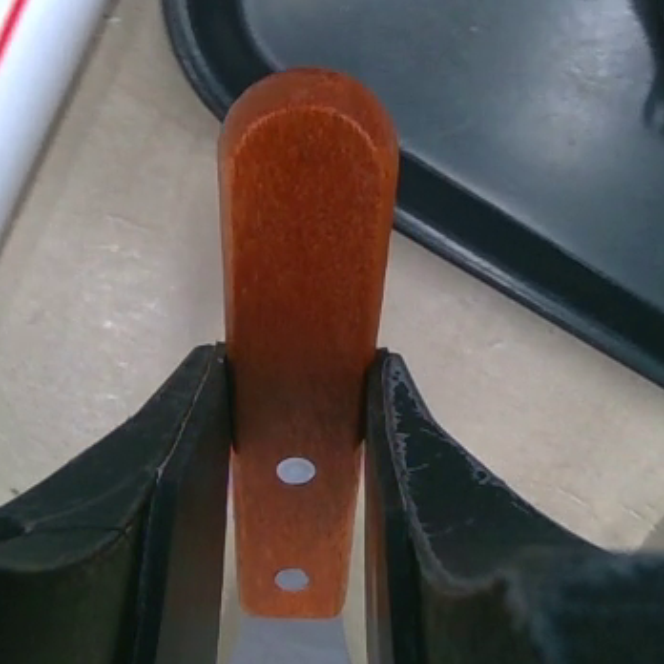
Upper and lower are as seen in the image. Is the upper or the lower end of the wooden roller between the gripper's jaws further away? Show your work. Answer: Ends: upper (305, 69); lower (298, 617)
Axis, lower to upper (right, down, forward): (0.03, -0.79, -0.61)
Result: lower
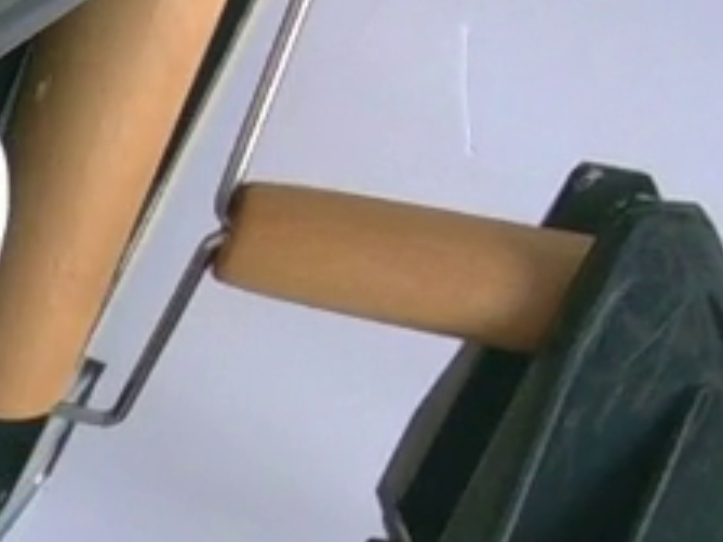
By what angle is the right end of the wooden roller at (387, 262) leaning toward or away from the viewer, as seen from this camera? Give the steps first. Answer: Ends: right (565, 302); left (226, 226)
Axis, left to right (right, down, forward): (0.93, 0.28, 0.22)
Result: away by 14 deg
